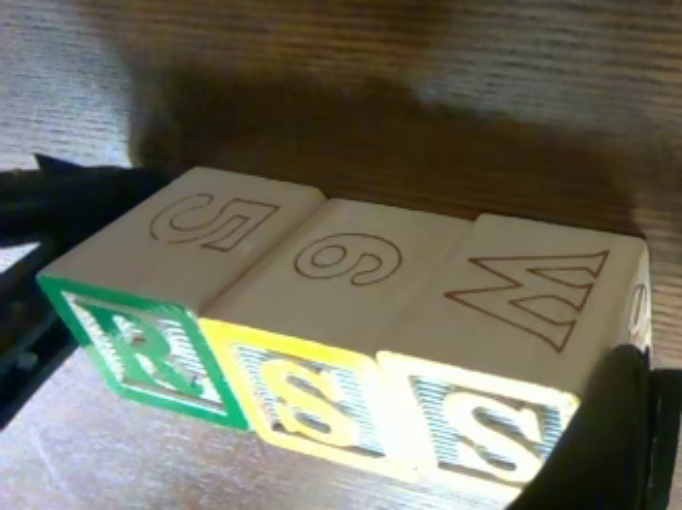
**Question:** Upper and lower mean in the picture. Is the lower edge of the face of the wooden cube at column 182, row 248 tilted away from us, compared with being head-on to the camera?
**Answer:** no

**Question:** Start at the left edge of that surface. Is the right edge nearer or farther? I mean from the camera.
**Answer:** nearer

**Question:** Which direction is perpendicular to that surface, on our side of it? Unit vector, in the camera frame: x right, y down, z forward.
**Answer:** (-0.27, -0.72, -0.64)

